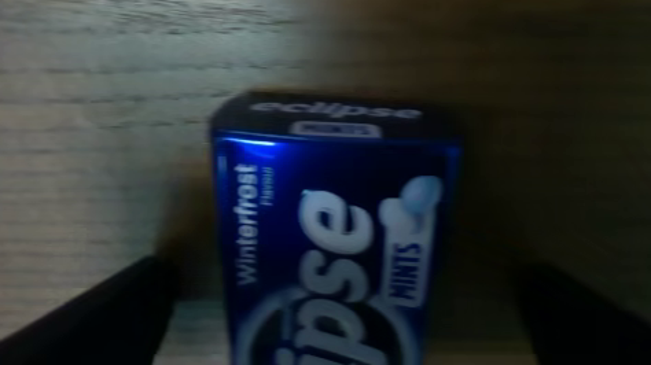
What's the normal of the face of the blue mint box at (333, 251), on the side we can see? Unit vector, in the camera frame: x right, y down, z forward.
[-0.06, 0.42, -0.91]
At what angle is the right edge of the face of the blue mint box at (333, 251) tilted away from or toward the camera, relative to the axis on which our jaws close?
1 degree away
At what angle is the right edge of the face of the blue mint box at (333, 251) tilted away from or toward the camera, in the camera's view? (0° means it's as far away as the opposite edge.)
3 degrees toward
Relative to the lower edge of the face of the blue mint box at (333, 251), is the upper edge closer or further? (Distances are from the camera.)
closer
